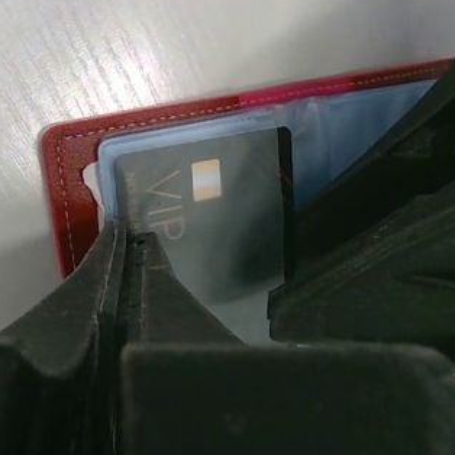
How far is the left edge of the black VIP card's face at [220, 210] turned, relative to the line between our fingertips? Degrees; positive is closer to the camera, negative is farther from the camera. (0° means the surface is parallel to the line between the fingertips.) 26
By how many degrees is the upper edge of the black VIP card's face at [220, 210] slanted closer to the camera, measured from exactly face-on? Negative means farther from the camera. 17
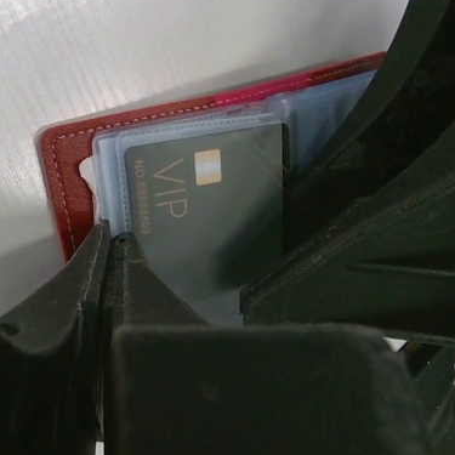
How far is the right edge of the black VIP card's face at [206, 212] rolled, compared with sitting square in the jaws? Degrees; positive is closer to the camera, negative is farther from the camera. -16
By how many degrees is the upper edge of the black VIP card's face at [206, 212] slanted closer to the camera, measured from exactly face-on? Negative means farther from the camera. 19
